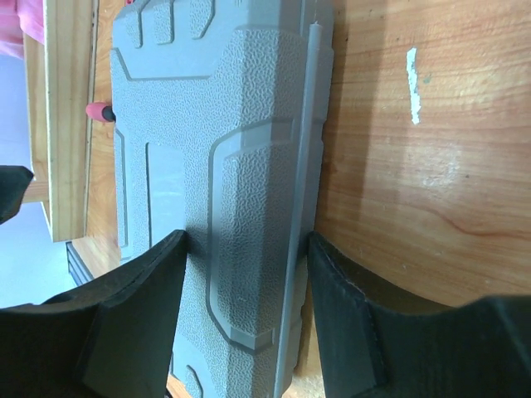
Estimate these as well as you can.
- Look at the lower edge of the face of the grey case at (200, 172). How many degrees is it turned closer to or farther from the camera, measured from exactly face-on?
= Farther from the camera by 10 deg
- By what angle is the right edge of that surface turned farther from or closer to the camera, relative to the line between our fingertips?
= Closer to the camera by 41 deg
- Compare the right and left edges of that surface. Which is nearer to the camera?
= The right edge
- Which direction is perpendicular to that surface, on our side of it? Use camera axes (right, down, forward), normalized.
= [-0.65, 0.16, -0.75]
